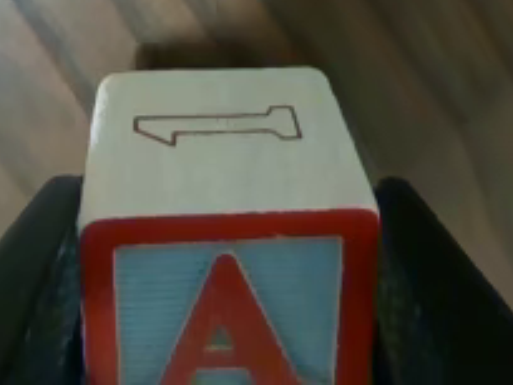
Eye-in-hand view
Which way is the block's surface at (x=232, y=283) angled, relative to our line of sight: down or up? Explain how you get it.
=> Normal (right, down, forward): x=0.12, y=0.53, z=-0.84
Result: Down
